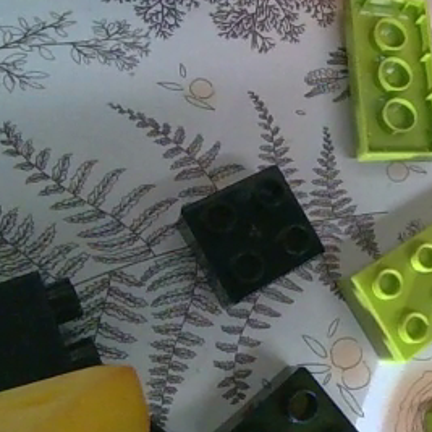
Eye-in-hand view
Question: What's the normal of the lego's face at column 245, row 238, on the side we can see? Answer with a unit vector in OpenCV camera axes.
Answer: (0.08, -0.21, -0.97)

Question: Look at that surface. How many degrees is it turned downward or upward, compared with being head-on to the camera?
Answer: 10 degrees upward

